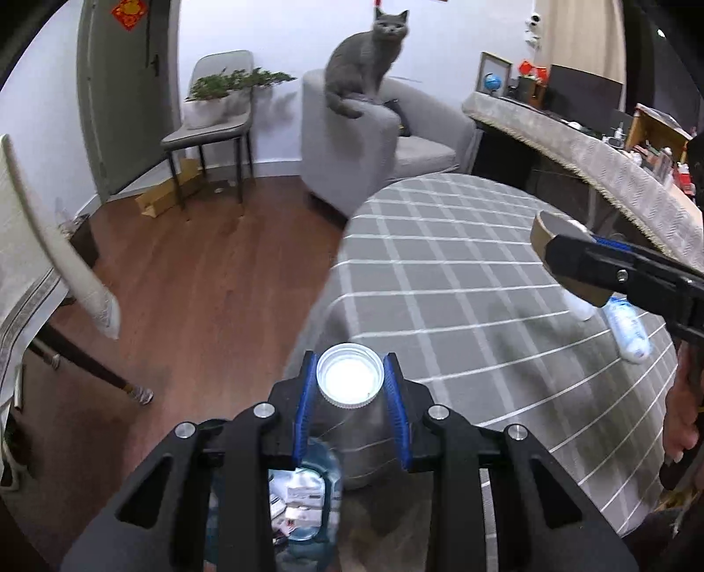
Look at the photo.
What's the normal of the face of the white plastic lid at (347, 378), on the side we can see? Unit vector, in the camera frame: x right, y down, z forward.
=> x=0.11, y=-0.63, z=-0.77
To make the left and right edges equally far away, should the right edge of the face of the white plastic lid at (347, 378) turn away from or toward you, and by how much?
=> turn it 6° toward me
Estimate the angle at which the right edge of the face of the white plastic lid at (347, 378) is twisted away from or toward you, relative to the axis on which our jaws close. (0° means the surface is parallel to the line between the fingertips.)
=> 5° away
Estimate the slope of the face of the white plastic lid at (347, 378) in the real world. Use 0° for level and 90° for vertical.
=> 6°
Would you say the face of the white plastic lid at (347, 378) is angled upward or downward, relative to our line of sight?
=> up
